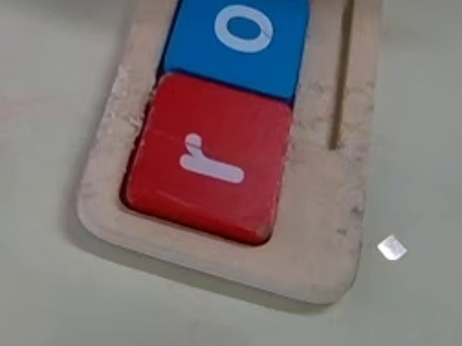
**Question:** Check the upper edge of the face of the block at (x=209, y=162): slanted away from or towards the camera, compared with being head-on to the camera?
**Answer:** away from the camera

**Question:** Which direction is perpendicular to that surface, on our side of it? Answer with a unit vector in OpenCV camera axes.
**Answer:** [0.18, -0.34, -0.92]

